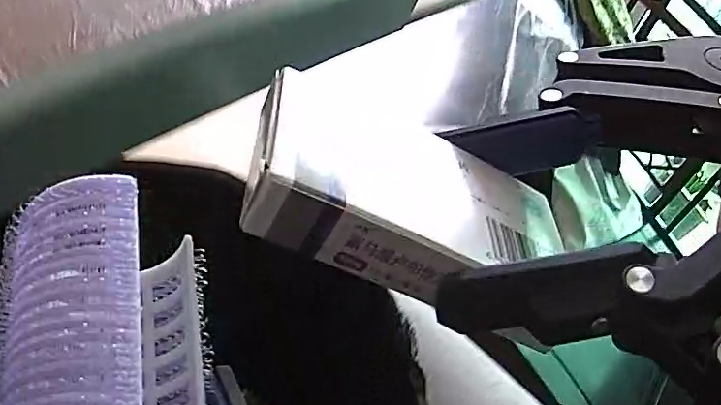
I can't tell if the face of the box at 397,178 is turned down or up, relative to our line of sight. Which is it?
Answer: Up.
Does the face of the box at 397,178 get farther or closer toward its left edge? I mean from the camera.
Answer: Closer.
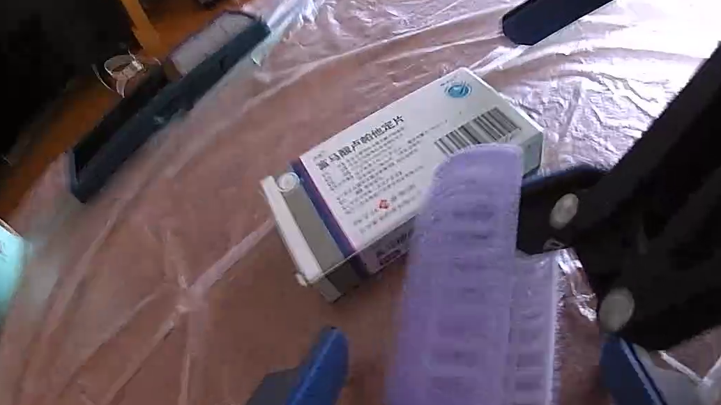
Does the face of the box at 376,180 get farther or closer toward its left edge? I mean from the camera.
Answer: Farther.
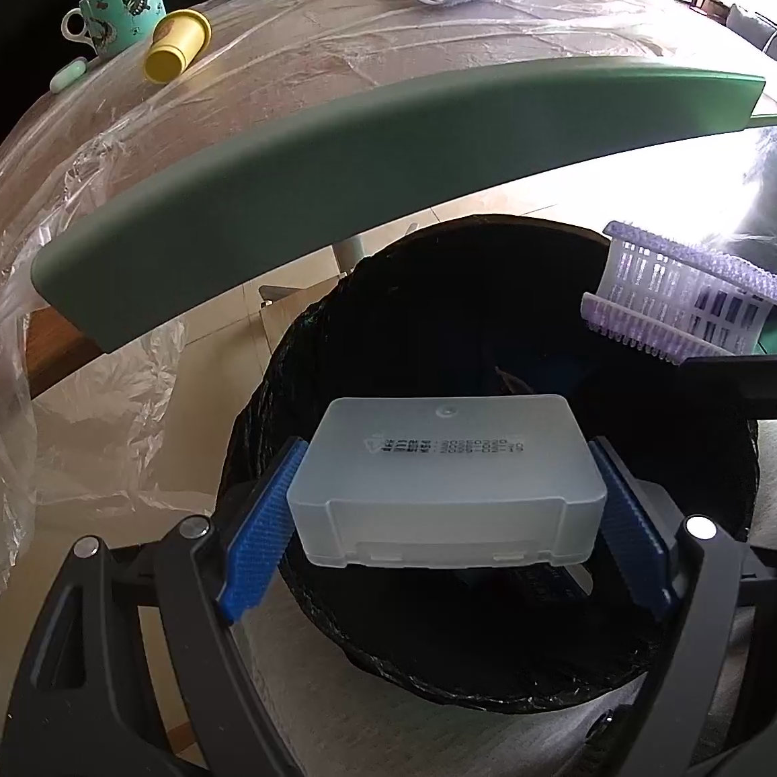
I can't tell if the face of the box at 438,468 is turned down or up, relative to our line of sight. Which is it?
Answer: Up.
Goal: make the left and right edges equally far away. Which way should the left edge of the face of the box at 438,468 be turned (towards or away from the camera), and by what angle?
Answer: Turn it towards the camera by 2°.
